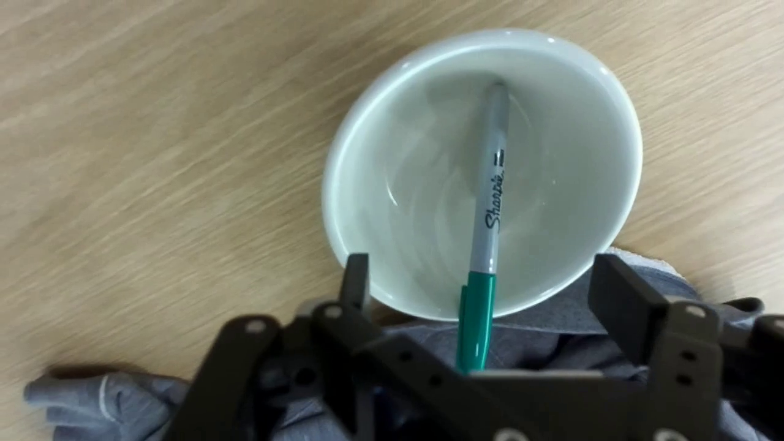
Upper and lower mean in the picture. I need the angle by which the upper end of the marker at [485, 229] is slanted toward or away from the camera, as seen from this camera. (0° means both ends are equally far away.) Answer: away from the camera by 2 degrees
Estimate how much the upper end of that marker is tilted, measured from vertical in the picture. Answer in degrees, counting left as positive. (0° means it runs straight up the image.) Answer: -6
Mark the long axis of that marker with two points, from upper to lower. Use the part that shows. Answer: [501, 84] and [470, 373]
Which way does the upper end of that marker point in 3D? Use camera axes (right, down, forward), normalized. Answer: (0.11, -0.99, 0.02)
